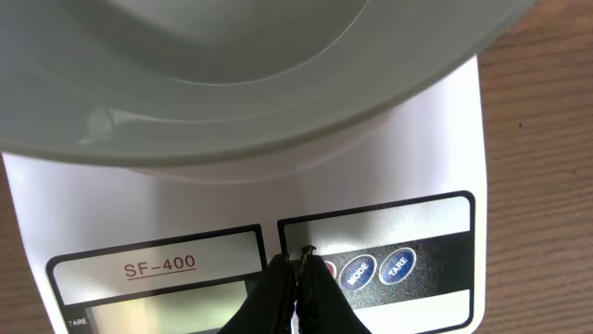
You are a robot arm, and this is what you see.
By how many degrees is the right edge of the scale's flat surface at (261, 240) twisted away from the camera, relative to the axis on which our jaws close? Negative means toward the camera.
6
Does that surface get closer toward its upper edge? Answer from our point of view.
yes
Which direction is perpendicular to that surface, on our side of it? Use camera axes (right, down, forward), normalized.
x=0.09, y=0.19, z=-0.98
